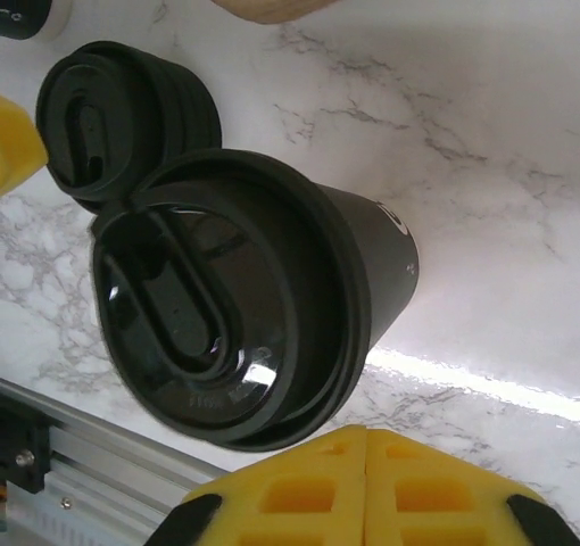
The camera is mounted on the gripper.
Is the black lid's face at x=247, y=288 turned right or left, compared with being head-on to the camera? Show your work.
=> Normal (right, down, forward): [-0.43, 0.19, -0.88]
Result: left
